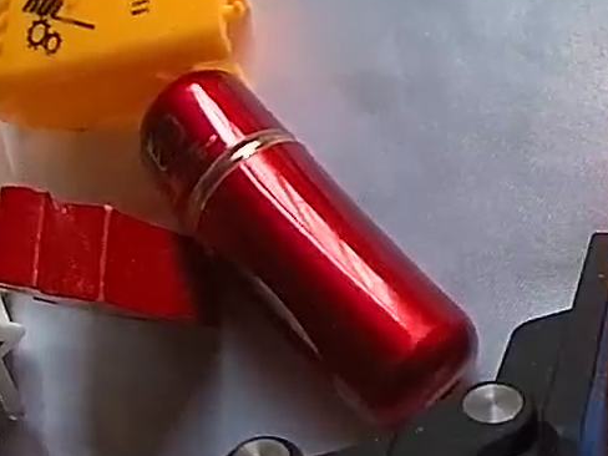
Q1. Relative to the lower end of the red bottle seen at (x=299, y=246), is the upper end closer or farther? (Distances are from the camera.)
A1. Farther.

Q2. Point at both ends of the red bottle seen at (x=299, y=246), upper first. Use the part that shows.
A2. (x=170, y=85) and (x=444, y=394)

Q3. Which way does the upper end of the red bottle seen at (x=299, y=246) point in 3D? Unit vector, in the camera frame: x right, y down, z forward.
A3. (-0.64, -0.69, 0.35)

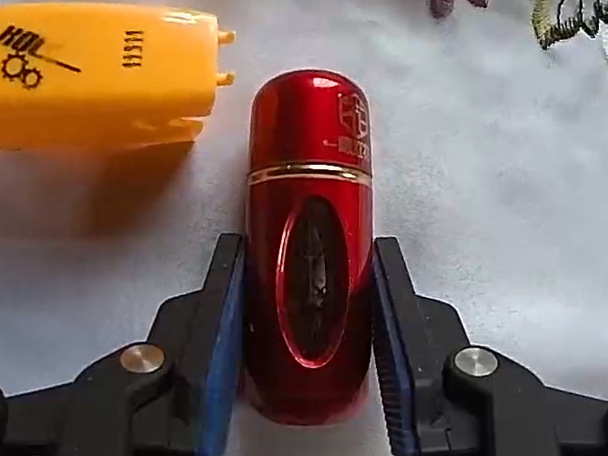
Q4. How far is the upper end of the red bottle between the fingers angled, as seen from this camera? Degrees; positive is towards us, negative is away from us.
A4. -2

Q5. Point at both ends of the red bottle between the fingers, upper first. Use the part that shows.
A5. (x=308, y=70) and (x=309, y=424)

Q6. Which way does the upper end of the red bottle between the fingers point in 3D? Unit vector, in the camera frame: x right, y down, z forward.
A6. (0.00, -1.00, 0.06)

